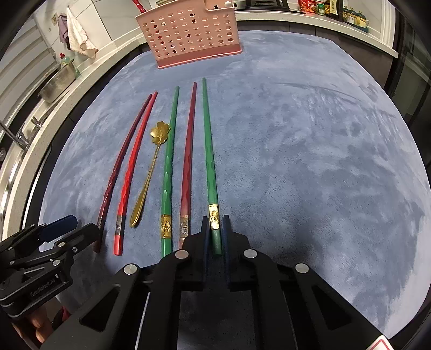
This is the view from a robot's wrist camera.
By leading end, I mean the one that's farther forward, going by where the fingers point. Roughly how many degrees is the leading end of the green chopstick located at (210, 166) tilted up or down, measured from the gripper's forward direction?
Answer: up by 47°
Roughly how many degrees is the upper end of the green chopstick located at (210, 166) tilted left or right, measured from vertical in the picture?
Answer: left by 4°
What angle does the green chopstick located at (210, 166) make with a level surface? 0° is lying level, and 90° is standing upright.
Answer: 1°
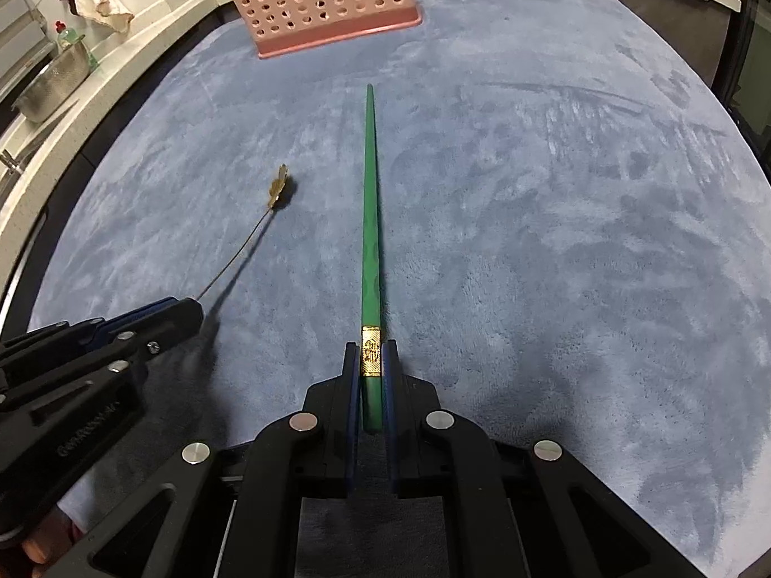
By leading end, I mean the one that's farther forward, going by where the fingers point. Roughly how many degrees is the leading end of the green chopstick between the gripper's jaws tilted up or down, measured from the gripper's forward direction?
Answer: up by 39°
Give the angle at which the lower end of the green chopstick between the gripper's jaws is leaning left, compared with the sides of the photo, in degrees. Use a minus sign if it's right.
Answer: 0
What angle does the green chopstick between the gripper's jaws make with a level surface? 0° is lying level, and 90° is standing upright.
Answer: 7°
